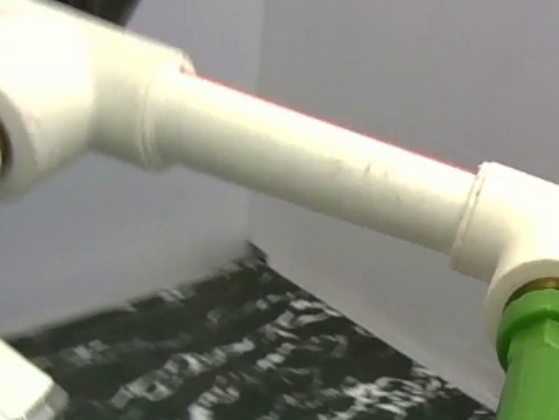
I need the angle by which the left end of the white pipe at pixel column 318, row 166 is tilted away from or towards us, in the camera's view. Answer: away from us by 17°
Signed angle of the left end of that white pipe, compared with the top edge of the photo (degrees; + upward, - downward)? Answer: 19
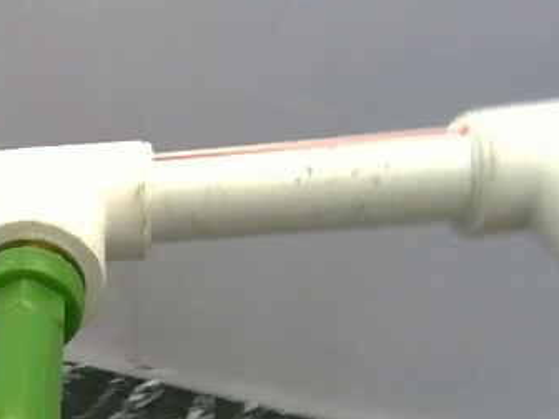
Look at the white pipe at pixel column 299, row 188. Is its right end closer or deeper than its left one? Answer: deeper
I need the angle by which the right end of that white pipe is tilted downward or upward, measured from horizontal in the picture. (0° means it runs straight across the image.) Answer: upward by 5°
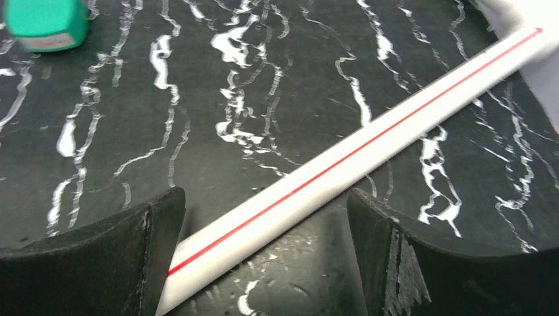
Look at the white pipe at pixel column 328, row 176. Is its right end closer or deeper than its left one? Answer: deeper
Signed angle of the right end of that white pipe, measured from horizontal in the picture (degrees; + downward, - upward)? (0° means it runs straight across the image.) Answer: -34
